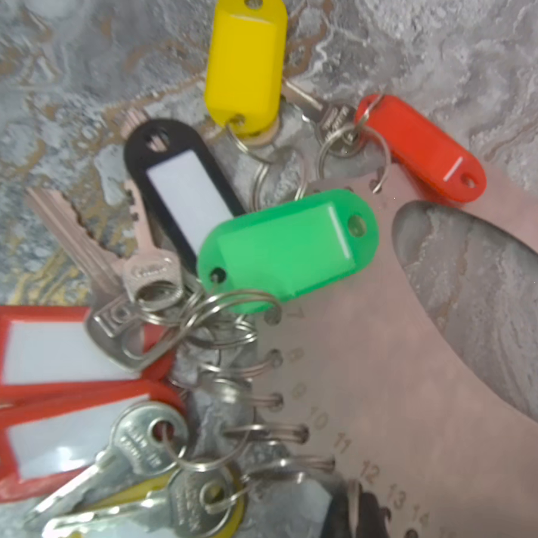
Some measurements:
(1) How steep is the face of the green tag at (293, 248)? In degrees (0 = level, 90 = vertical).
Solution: 9°
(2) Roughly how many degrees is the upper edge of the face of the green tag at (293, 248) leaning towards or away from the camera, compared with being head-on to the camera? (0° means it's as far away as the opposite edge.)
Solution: 8° away from the camera
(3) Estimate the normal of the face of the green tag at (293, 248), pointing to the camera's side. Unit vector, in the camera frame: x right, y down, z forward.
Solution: x=-0.02, y=-0.08, z=-1.00
